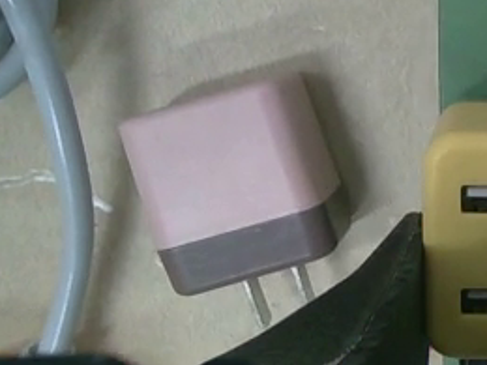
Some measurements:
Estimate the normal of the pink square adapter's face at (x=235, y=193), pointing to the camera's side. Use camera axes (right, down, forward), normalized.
x=-0.31, y=0.20, z=-0.93
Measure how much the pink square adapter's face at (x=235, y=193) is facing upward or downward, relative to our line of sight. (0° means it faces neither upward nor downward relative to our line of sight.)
13° down
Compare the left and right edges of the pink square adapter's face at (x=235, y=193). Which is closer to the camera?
Right
